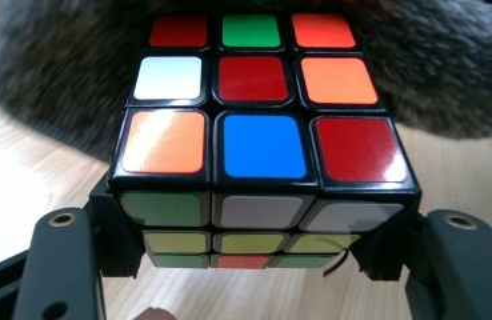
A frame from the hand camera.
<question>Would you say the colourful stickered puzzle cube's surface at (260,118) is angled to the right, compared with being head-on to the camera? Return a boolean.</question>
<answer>True</answer>
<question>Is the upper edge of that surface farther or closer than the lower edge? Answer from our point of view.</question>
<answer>Farther</answer>
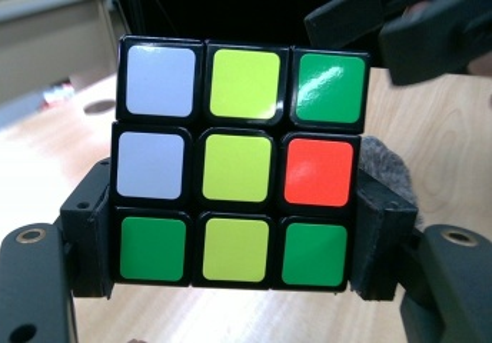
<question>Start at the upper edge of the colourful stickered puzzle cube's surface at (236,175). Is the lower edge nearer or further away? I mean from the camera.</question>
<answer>Further away</answer>
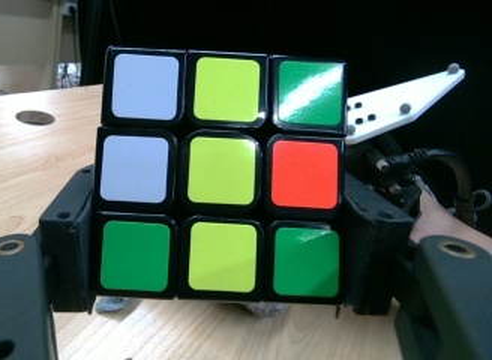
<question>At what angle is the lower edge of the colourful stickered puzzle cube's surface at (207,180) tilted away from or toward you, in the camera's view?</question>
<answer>4 degrees toward me</answer>
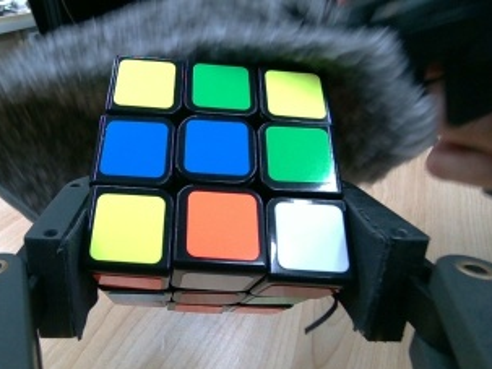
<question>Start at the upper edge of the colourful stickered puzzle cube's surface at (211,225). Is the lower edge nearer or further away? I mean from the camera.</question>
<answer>Nearer</answer>
